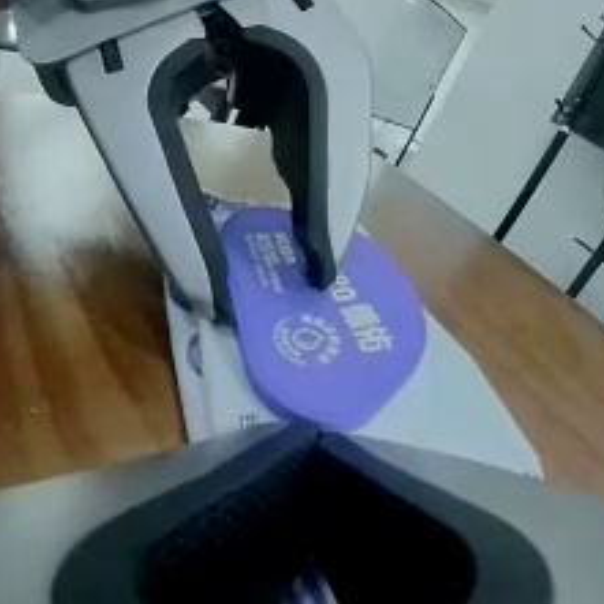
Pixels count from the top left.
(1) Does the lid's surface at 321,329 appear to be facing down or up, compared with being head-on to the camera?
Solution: up
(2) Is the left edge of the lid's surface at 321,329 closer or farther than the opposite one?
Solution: closer
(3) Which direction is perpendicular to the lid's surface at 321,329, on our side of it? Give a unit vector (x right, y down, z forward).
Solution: (0.20, -0.60, -0.77)
